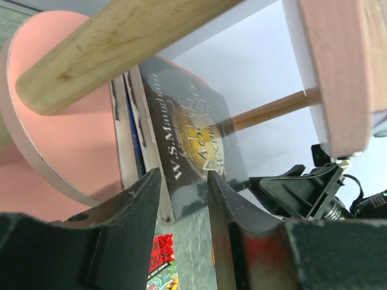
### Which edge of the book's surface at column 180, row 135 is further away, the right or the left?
the right edge

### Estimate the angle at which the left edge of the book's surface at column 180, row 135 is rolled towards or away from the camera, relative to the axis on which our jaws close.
towards the camera by 56 deg

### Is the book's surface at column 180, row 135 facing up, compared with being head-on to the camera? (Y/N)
Y

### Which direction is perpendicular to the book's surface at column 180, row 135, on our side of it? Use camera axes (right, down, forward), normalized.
(0.83, -0.32, -0.46)

